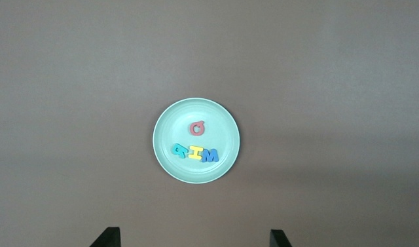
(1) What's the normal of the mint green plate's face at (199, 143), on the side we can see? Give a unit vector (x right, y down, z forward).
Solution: (-0.03, 0.06, -1.00)
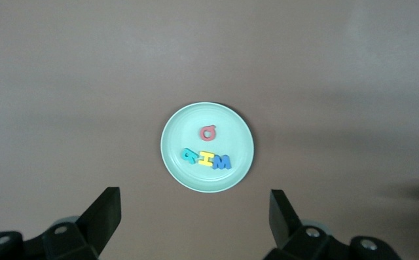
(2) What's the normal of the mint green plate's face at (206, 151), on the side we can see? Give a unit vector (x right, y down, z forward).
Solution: (-0.15, 0.20, -0.97)
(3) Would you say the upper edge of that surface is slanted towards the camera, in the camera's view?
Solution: Yes.
